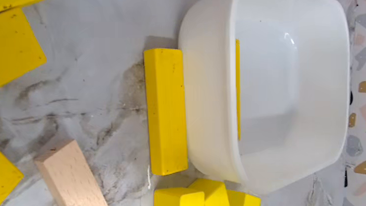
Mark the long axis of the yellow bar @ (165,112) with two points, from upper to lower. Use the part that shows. (162,47) and (168,175)
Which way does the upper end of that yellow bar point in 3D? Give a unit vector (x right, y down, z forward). x=-0.05, y=-1.00, z=-0.02
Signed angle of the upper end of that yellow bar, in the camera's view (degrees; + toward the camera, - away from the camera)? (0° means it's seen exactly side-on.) 2
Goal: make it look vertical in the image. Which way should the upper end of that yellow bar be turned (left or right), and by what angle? Turn it right by 3°
